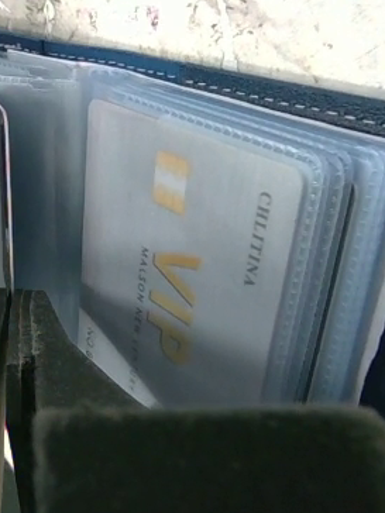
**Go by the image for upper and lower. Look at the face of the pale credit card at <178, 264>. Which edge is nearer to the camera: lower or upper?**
The upper edge

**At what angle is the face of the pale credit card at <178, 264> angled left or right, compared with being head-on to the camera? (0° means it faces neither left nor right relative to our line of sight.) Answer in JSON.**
{"direction": "left", "degrees": 42}

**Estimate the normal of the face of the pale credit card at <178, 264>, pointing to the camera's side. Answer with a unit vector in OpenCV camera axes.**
x=-0.63, y=0.26, z=-0.73

